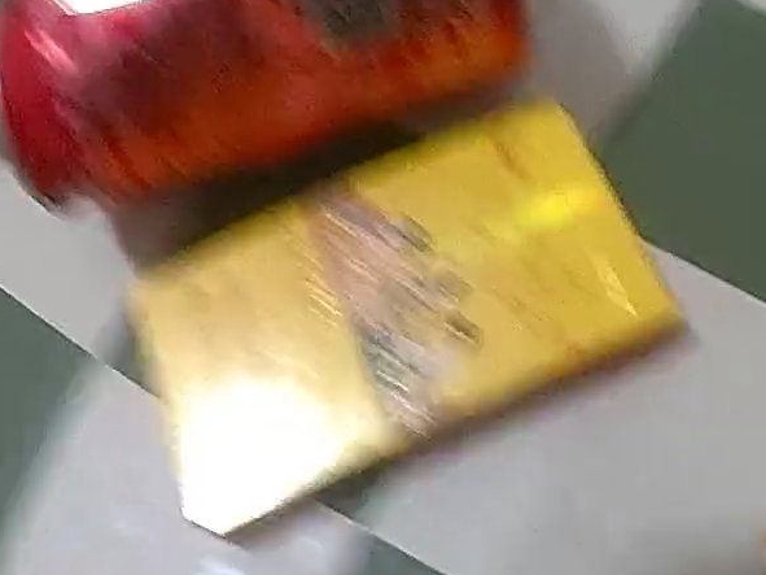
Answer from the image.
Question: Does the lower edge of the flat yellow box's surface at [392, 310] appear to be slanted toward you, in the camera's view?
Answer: yes

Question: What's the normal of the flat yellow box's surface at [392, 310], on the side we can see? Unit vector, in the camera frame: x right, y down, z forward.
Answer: [-0.19, -0.34, -0.92]

